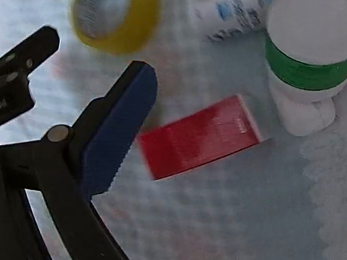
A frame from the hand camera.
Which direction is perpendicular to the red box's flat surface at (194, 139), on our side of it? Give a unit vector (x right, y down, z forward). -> [-0.46, 0.09, -0.88]
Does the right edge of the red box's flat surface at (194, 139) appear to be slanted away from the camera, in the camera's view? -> nope
